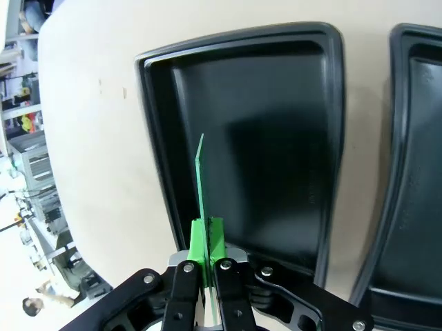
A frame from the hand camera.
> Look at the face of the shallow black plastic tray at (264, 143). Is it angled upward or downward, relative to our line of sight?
Downward
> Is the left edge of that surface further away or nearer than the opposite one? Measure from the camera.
Further away
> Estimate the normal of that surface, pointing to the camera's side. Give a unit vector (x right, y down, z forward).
x=-0.56, y=0.29, z=-0.77
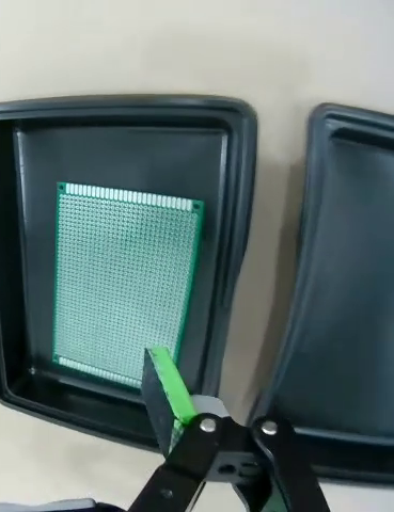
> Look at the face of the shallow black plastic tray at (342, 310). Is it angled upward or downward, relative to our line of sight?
Downward
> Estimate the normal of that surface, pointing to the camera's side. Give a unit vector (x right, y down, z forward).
x=-0.13, y=0.31, z=-0.94
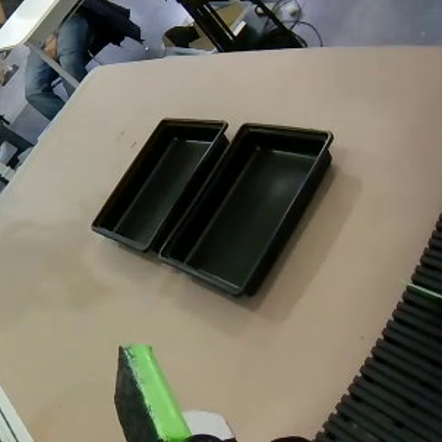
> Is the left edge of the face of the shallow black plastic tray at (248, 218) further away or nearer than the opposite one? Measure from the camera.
Further away
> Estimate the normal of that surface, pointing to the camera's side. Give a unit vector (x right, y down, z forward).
x=-0.54, y=-0.54, z=-0.64
